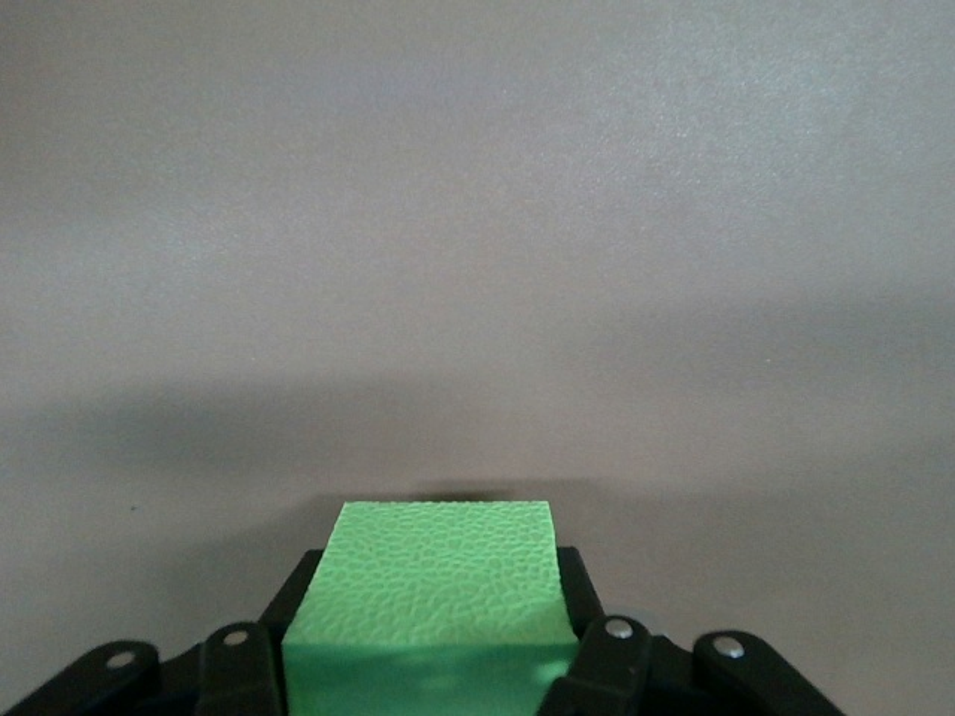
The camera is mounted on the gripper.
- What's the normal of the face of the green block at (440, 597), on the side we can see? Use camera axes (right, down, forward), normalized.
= [0.00, -0.97, -0.23]
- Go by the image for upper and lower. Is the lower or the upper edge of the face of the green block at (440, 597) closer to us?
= lower
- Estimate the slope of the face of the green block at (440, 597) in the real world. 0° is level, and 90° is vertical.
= 85°
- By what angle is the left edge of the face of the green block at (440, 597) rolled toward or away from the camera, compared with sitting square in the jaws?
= 0°
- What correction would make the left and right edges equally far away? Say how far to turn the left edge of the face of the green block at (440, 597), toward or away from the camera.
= turn it toward the camera by 3°
